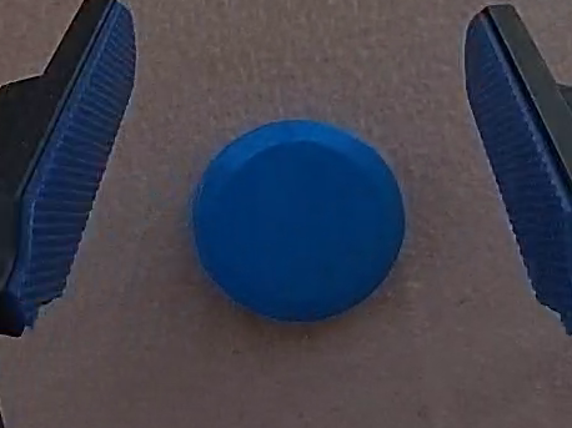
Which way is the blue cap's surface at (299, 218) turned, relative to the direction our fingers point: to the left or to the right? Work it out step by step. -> Normal (right, down, forward): x=0.12, y=0.08, z=-0.99
Fingers: x=0.01, y=-0.71, z=0.70
Result: To the right.
